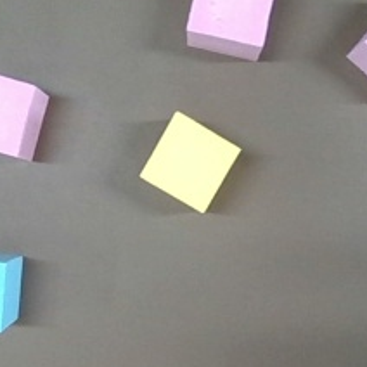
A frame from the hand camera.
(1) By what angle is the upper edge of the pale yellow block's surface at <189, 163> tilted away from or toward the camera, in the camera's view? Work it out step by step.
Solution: Normal (right, down, forward): (0.00, -0.03, -1.00)
Result: Away by 3°
